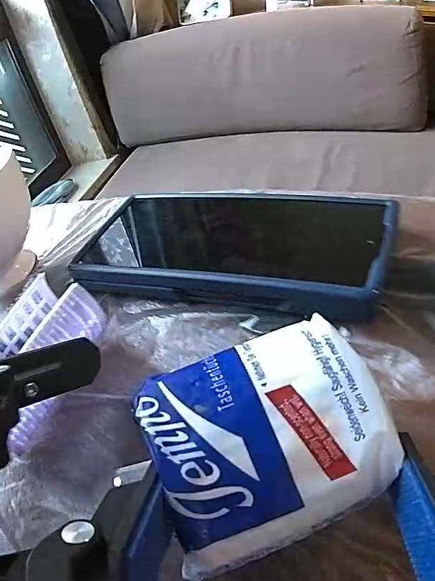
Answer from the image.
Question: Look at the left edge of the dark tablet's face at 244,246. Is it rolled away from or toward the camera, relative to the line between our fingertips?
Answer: Away.

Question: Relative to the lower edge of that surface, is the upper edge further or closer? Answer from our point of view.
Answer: Further.

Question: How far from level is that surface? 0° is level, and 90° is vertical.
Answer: 2°.

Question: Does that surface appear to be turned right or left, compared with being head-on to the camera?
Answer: Left.

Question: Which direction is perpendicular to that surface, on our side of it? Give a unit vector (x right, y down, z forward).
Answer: (-0.26, -0.71, -0.66)

